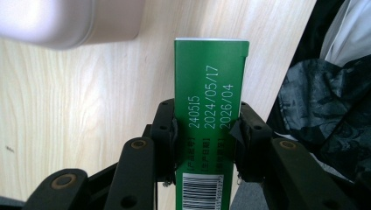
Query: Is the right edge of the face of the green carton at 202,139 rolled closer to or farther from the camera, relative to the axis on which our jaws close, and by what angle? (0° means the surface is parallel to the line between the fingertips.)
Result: Closer by 2 degrees
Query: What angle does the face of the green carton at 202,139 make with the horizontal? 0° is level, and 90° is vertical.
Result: 5 degrees
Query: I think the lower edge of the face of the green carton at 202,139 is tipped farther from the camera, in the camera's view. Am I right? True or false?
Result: True
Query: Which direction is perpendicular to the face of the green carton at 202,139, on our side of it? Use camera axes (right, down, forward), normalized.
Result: [-0.03, 0.26, -0.97]
